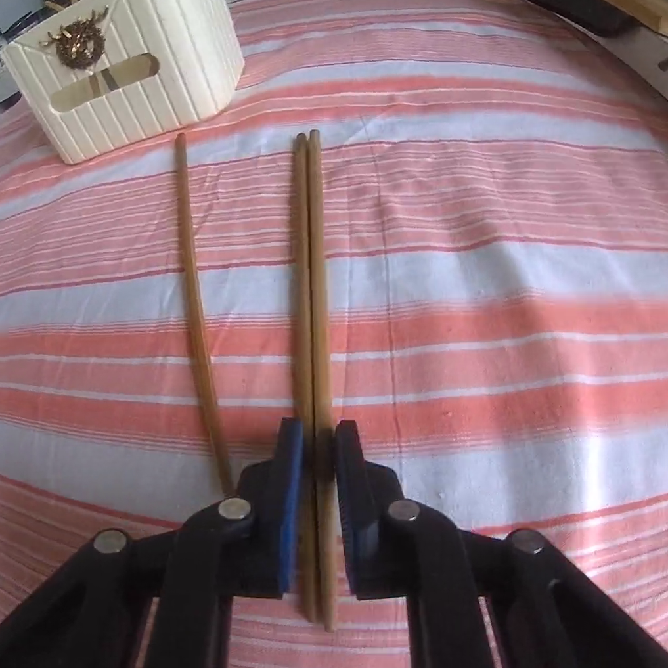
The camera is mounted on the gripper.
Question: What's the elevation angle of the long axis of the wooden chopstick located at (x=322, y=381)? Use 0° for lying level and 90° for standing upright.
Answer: 0 degrees

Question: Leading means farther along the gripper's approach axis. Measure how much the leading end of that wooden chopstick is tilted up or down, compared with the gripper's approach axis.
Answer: up by 43 degrees

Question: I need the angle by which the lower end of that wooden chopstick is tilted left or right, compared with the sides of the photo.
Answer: right by 2 degrees

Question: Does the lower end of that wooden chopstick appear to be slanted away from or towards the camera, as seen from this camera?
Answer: towards the camera

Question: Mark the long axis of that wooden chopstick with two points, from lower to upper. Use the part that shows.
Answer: (x=329, y=631) and (x=313, y=129)

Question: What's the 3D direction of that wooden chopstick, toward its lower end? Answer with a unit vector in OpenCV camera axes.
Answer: (0.05, 0.86, -0.50)

